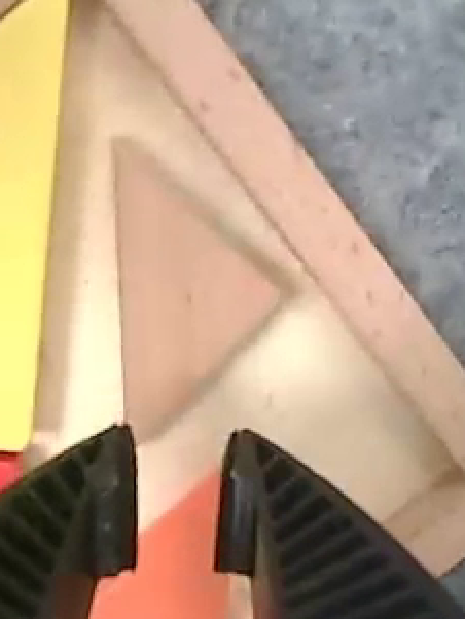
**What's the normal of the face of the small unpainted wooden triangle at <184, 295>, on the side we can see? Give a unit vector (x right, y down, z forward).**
x=0.17, y=0.26, z=-0.95

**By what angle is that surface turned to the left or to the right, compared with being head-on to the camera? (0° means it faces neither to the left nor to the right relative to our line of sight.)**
to the right by 7°

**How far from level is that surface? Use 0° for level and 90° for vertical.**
1°

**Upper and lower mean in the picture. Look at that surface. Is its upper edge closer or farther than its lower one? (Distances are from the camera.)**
closer

